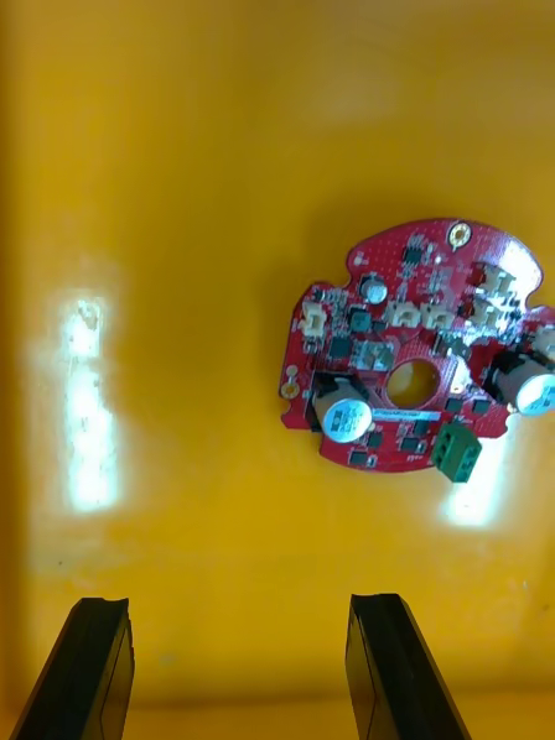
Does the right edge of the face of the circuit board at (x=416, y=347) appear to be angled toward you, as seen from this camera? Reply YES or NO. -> NO
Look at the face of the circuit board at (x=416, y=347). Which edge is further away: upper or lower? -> lower
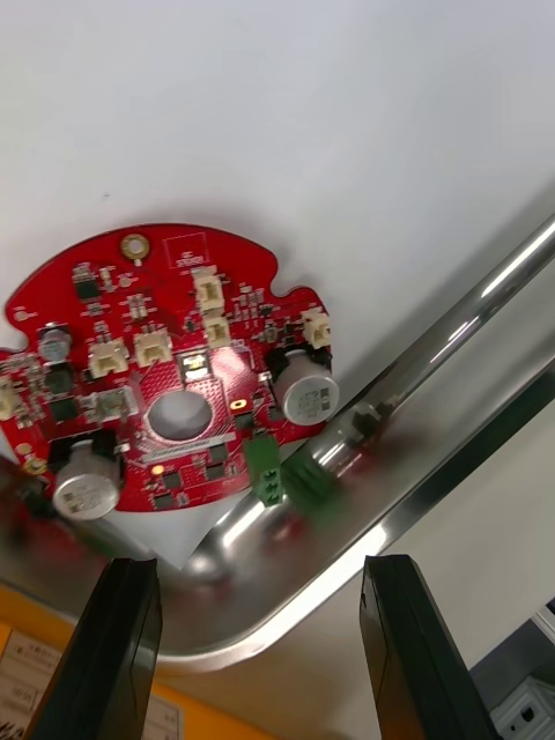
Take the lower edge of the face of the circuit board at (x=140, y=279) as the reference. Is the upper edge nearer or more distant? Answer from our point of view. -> nearer
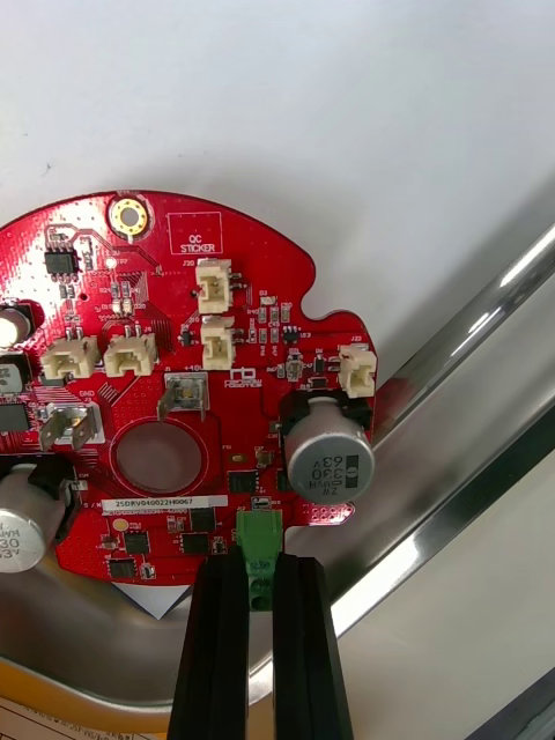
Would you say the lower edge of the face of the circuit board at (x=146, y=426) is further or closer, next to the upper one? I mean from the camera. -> further
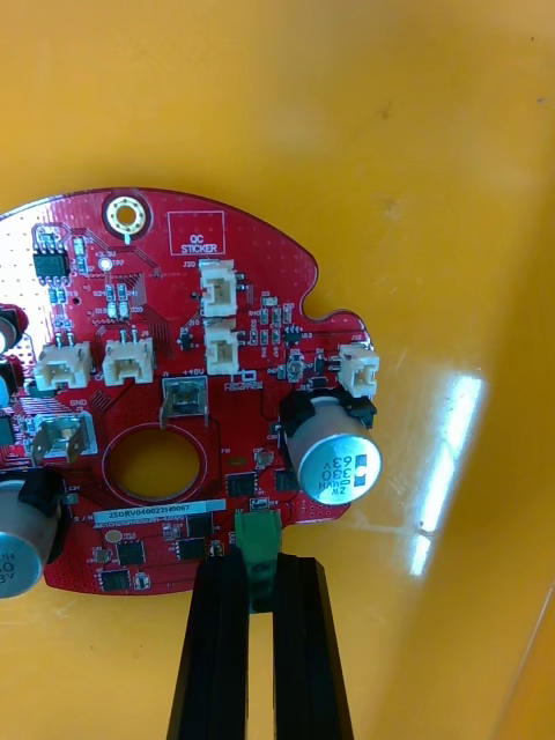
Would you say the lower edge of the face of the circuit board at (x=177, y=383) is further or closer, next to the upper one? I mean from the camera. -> further
